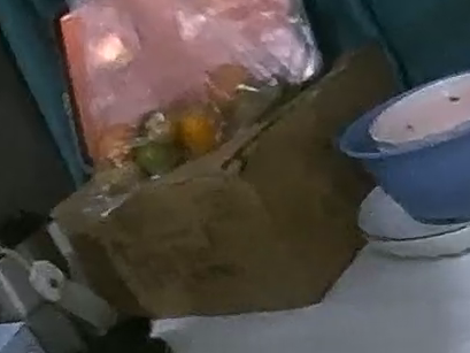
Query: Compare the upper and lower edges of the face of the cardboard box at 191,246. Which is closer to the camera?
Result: upper
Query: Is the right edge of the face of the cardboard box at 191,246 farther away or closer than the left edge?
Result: closer
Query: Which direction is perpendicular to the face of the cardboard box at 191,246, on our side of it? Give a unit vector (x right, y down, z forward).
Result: [-0.54, 0.54, -0.64]
